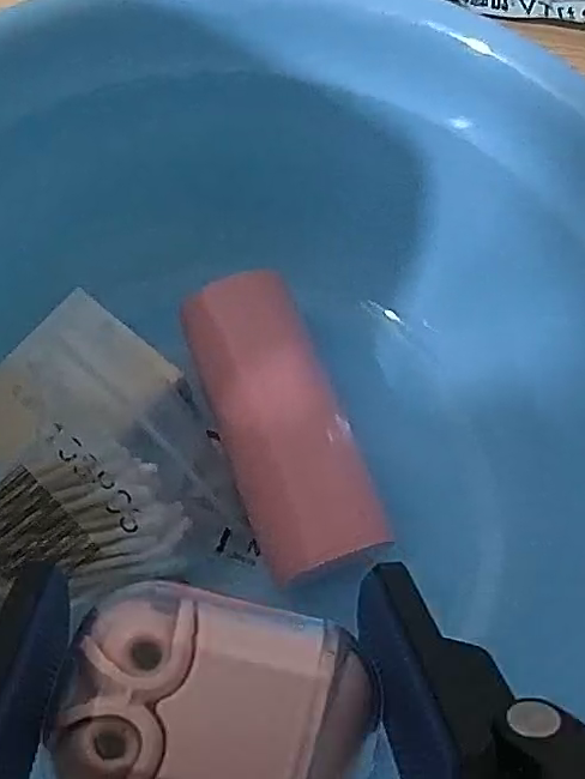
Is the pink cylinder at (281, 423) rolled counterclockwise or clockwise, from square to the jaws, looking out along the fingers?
Counterclockwise
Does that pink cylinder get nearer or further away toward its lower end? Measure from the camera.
Nearer
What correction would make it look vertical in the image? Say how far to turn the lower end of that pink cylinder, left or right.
Turn it left by 18 degrees
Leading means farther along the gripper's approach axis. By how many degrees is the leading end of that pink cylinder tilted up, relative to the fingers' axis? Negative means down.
51
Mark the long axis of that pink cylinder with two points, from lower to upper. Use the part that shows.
(328, 572) and (232, 274)
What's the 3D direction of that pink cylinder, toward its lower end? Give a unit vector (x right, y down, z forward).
x=0.30, y=0.89, z=-0.34
